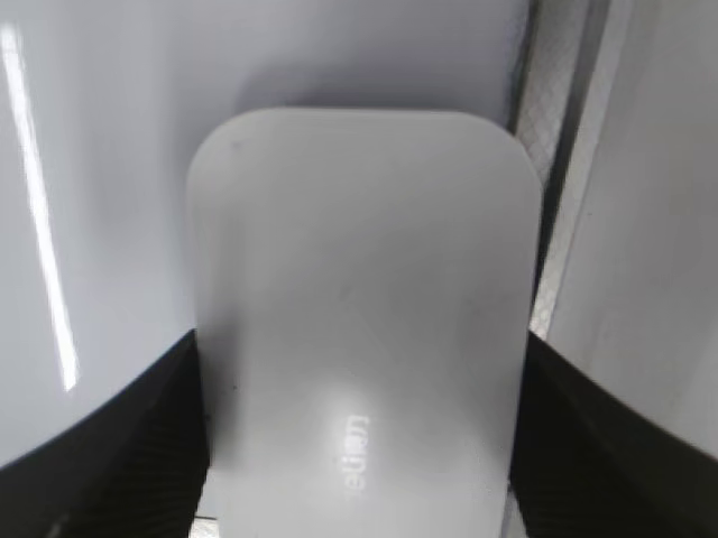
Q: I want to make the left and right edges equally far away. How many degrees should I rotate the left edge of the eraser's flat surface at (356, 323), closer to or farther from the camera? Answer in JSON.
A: {"turn": "closer", "degrees": 1}
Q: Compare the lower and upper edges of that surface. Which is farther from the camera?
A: Lower.
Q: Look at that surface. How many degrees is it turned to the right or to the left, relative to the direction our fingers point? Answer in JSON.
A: {"direction": "left", "degrees": 2}
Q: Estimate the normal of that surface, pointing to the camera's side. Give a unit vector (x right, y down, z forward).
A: (-0.01, 0.26, -0.96)
